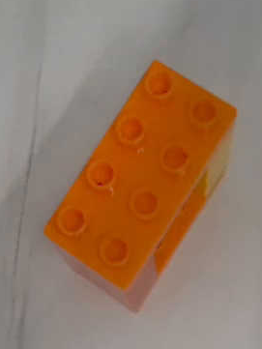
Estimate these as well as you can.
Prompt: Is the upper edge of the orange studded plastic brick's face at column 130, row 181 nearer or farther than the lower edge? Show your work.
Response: Normal (right, down, forward): (-0.04, -0.34, -0.94)
Result: farther

